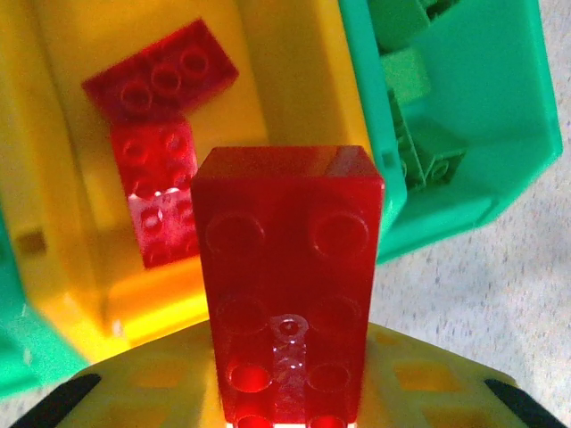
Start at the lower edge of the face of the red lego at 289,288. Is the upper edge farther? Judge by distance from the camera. No
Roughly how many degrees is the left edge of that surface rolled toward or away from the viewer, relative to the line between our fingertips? 2° toward
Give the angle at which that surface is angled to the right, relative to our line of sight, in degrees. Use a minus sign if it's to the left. 1
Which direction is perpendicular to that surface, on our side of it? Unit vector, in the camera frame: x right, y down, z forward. x=0.01, y=0.39, z=-0.92
